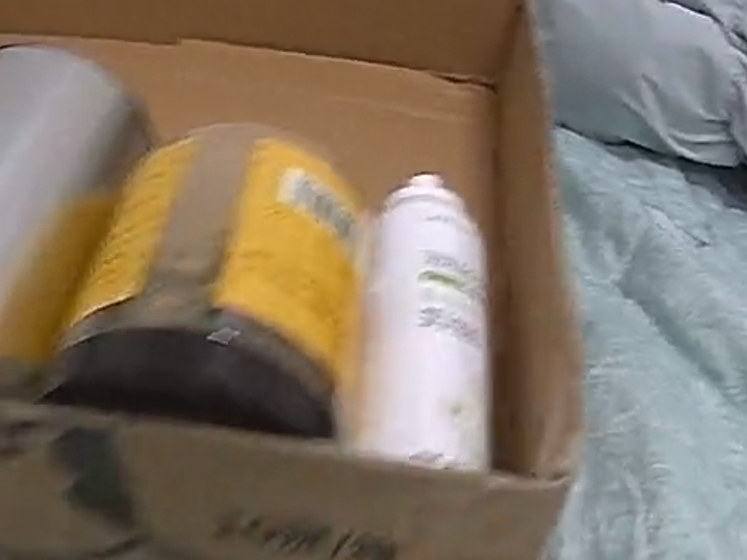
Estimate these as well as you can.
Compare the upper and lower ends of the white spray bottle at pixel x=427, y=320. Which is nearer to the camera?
the lower end

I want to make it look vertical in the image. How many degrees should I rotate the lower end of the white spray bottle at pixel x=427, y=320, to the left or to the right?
turn it to the right by 3°

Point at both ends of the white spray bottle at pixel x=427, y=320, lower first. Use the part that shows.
x=418, y=467 and x=431, y=173

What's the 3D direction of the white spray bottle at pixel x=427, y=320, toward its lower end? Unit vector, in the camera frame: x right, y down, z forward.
[-0.07, 0.61, -0.79]

